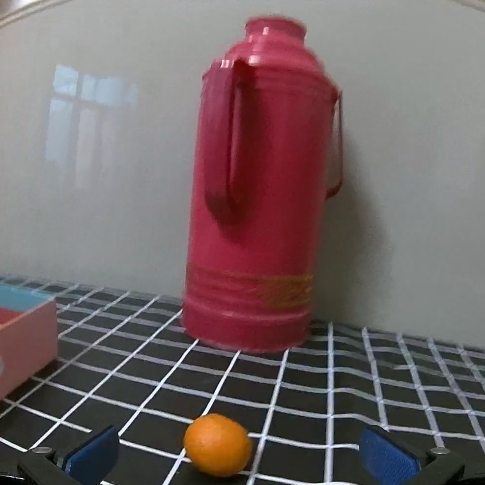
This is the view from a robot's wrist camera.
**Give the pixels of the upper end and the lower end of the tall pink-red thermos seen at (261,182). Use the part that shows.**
(281,16) and (240,352)

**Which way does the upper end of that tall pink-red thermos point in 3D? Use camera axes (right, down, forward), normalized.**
(0.11, -0.98, -0.18)

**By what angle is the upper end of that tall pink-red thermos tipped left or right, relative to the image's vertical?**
7° right

